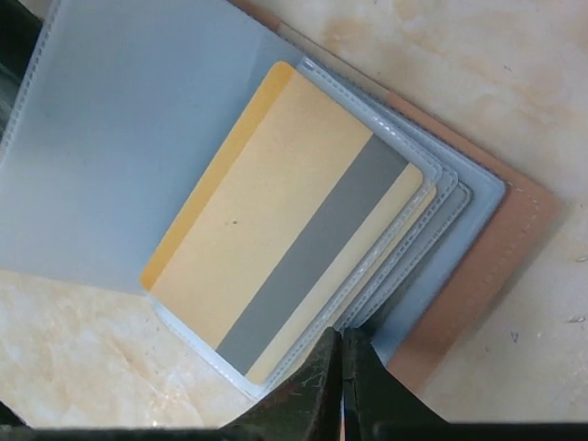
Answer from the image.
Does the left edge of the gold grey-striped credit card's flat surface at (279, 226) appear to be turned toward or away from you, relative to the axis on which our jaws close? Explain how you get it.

Normal (right, down, forward): x=-0.38, y=0.02, z=-0.93
Line between the fingertips: x=0.99, y=0.00, z=-0.12
Result: away

